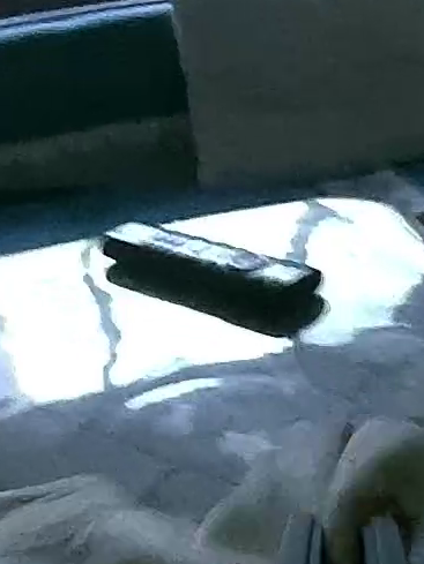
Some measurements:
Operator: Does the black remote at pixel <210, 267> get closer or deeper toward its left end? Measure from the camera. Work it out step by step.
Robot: Ends: left <102, 239>; right <317, 295>
Axis, right to left (right, down, forward): x=-0.72, y=-0.20, z=0.67
Result: Deeper
